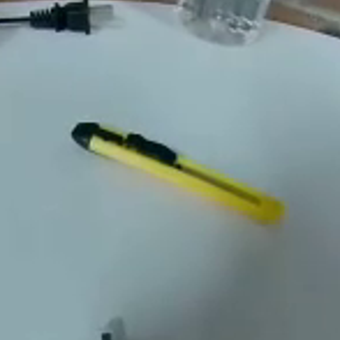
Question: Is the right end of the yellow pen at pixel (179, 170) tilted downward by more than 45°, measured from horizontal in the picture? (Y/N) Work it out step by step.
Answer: Ends: right (281, 218); left (73, 129)
Result: N

